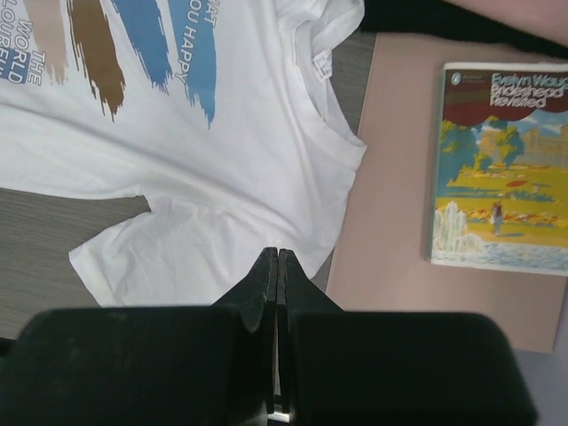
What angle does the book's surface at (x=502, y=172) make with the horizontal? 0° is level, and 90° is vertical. 11 degrees.
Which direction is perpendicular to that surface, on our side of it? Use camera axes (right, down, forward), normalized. x=-0.14, y=-0.01, z=-0.99
